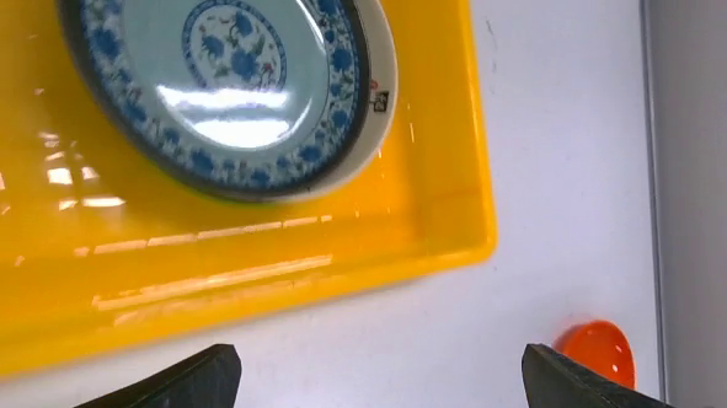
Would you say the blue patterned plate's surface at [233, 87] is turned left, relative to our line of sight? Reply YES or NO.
NO
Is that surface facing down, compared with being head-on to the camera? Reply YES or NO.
NO
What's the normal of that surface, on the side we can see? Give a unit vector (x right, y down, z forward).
x=0.54, y=-0.11, z=-0.83
